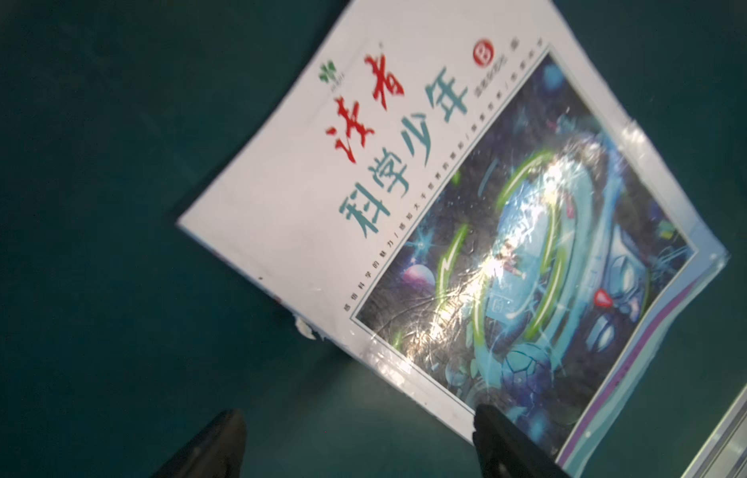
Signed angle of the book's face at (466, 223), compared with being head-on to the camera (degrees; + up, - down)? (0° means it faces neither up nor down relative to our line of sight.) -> -2
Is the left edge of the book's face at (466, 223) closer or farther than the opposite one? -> Closer
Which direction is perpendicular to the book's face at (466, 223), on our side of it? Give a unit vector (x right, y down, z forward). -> x=0.24, y=0.07, z=-0.97
